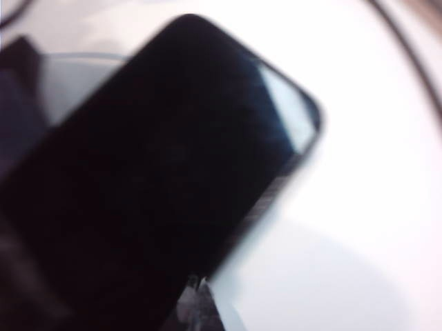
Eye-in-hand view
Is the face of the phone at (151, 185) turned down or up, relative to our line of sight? up
